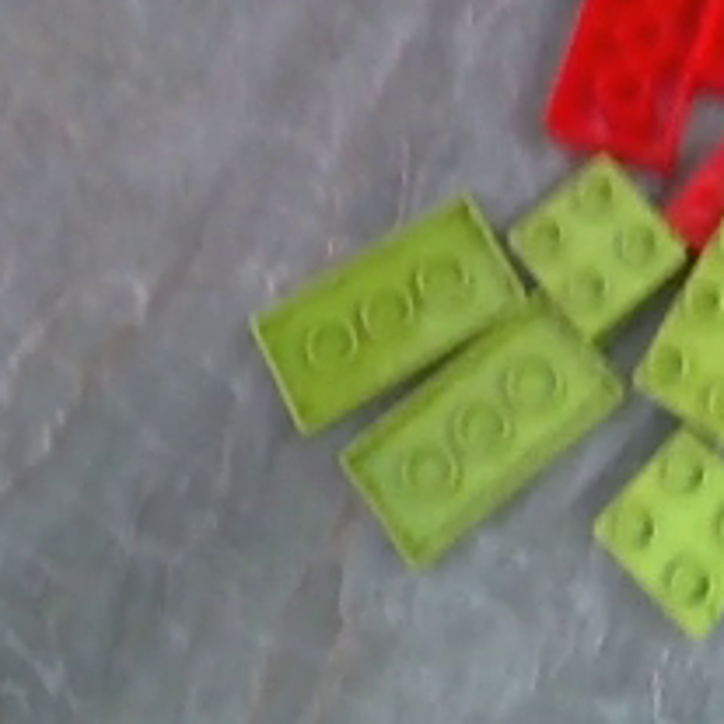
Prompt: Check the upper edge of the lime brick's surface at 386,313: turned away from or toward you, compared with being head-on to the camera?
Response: away from me

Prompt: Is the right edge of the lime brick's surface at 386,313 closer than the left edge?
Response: yes

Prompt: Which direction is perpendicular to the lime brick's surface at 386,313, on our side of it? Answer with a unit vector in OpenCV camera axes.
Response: x=-0.25, y=-0.17, z=-0.95

